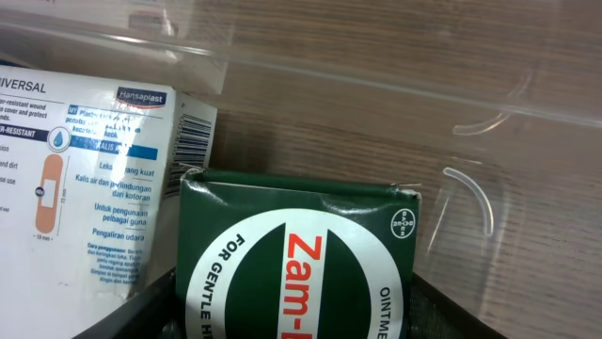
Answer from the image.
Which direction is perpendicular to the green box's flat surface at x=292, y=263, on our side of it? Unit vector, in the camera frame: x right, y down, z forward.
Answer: (0.03, 0.02, -1.00)
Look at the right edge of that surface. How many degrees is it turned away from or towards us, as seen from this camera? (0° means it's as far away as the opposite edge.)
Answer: 0°
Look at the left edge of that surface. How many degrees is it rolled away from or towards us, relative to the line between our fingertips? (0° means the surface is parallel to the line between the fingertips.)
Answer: towards us by 1°
